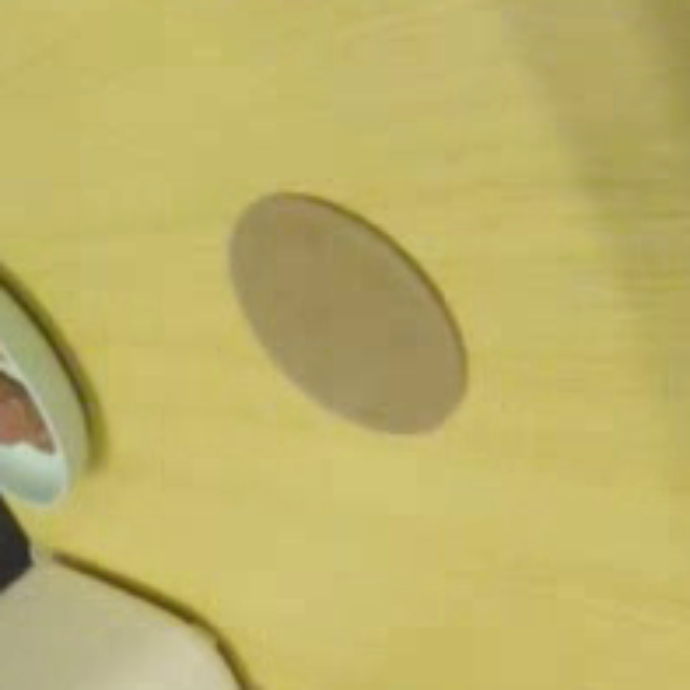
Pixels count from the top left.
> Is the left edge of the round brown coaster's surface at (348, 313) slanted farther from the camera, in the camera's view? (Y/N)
Y
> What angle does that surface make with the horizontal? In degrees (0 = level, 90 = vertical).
1°
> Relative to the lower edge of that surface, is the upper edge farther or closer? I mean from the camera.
Closer
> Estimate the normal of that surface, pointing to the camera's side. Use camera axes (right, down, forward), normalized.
[-0.64, 0.54, -0.55]
